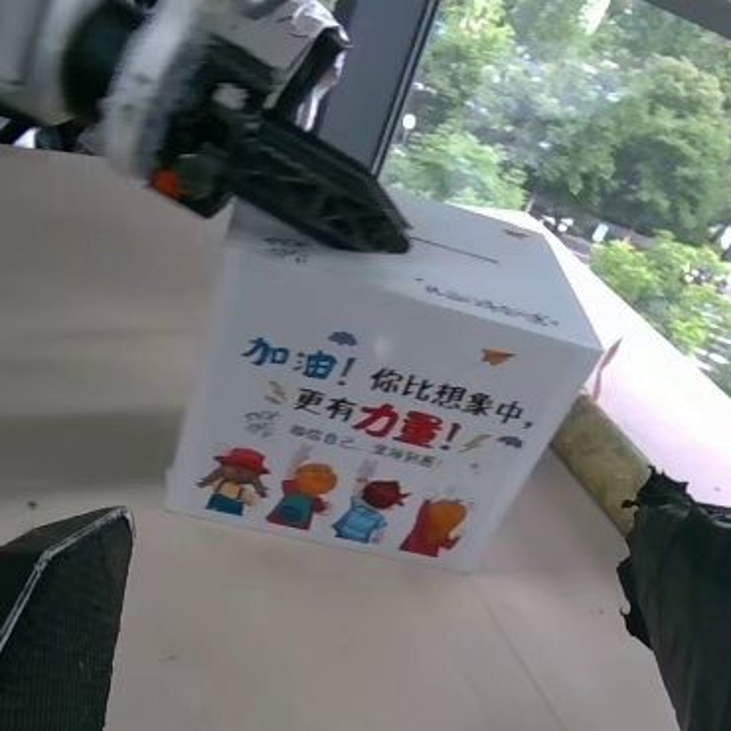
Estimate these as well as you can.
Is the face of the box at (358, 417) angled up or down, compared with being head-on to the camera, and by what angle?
33° down
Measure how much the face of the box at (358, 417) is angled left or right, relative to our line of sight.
1° left
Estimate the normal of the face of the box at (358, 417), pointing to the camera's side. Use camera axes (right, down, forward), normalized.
[0.00, 0.49, -0.87]
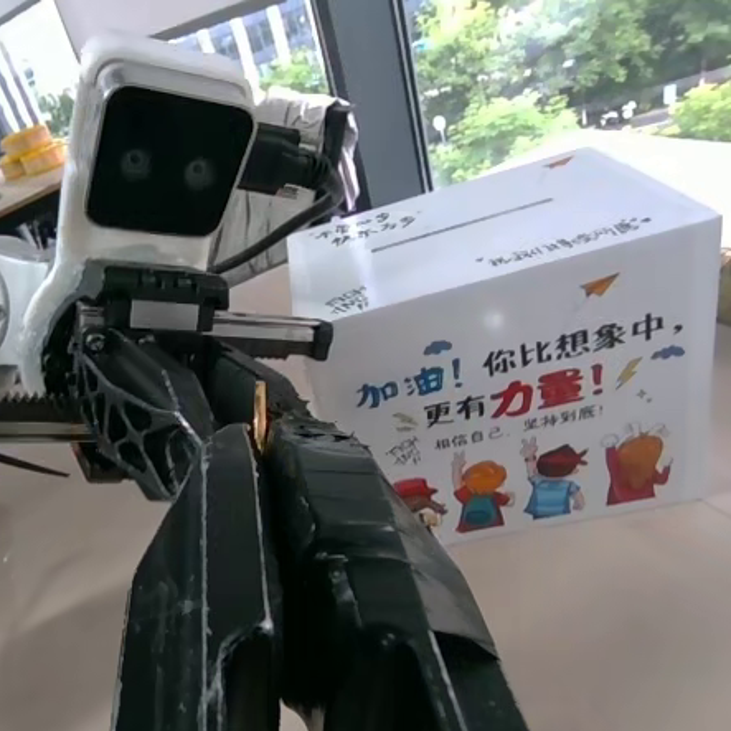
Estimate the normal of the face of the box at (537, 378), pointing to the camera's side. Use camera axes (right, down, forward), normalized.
[0.04, 0.48, -0.88]
